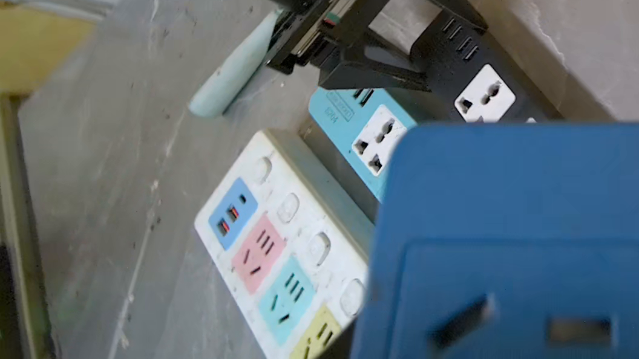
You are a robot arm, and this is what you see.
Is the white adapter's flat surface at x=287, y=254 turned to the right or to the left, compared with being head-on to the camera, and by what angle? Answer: 50 degrees to the left
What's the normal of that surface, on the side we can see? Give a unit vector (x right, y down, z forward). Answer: x=-0.74, y=-0.11, z=-0.66
